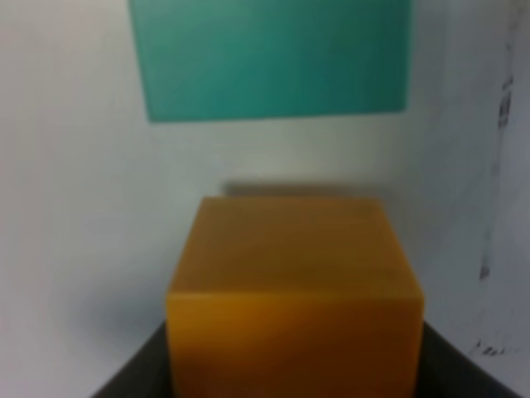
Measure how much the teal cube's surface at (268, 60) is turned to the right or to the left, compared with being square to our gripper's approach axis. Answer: To the left by 1 degree
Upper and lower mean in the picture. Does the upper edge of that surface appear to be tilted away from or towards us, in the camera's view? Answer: Towards us
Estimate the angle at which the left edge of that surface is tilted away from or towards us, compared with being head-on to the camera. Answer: Towards us by 1 degree
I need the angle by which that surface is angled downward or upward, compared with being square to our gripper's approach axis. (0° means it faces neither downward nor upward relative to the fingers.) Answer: Downward by 2 degrees
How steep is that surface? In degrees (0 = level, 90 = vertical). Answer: 0 degrees
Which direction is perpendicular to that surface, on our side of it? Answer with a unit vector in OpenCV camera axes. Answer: (0.01, 0.42, -0.91)
